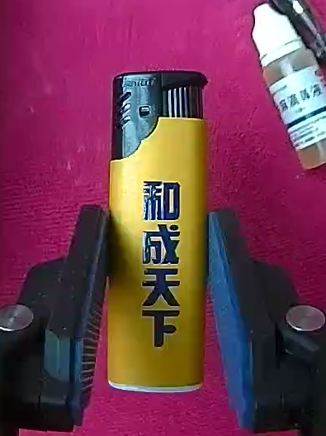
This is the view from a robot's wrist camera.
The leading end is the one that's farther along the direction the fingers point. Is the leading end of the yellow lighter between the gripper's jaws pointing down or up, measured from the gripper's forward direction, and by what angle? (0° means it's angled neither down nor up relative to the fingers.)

Up by 60 degrees.

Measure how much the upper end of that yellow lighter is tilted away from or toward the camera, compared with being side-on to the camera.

Away by 1 degree.

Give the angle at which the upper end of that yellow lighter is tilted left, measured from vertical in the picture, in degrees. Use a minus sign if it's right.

-2

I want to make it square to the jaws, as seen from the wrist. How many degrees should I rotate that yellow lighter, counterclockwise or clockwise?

Turn it counterclockwise by 3 degrees.

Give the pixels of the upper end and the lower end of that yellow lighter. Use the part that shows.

<165, 70> and <152, 391>

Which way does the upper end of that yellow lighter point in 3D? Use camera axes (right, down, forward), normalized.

x=0.04, y=-1.00, z=0.04

